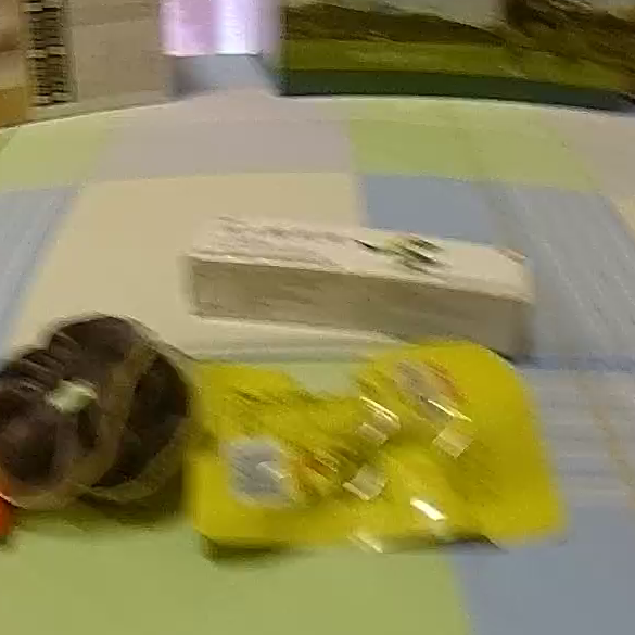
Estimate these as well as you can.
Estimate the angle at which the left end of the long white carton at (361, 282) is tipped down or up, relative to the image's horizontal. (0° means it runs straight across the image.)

Up by 6 degrees.

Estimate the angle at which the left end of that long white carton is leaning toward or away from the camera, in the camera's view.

Away from the camera by 2 degrees.

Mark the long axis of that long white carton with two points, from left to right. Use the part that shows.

(186, 271) and (536, 305)

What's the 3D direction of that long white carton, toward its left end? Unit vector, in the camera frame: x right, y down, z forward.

(-0.99, -0.09, 0.08)

